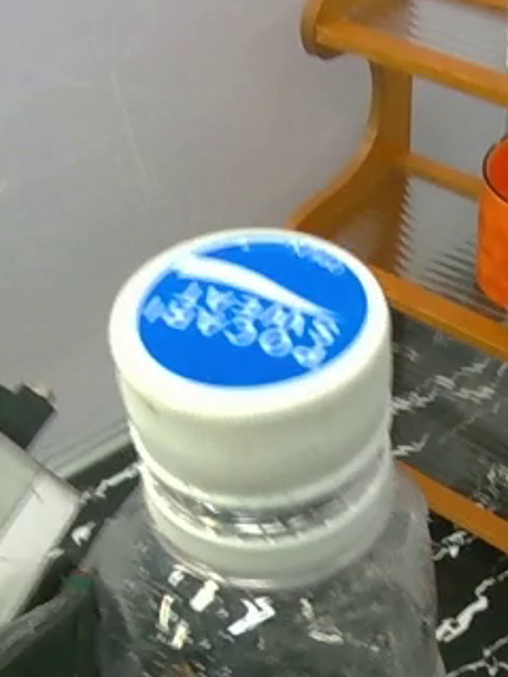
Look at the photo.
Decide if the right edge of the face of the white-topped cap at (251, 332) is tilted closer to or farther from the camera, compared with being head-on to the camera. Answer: closer to the camera
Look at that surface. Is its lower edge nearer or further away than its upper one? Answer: nearer
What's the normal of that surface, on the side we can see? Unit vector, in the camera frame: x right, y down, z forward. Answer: (-0.10, -0.70, -0.70)
